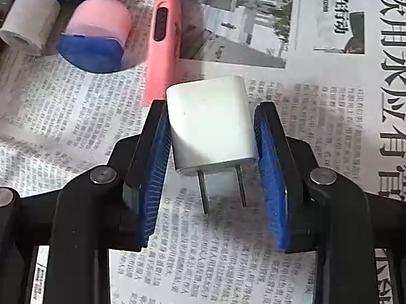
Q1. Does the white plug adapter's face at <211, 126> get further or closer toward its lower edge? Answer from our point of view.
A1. closer

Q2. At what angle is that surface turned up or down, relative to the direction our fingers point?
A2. up by 44°

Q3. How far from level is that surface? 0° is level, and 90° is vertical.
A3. 5°

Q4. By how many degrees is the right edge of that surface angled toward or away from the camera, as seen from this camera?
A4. toward the camera by 7°

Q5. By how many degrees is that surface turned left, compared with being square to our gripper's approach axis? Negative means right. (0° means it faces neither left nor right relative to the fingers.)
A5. 9

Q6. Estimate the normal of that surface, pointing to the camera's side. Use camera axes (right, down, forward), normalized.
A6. (-0.14, -0.13, -0.98)

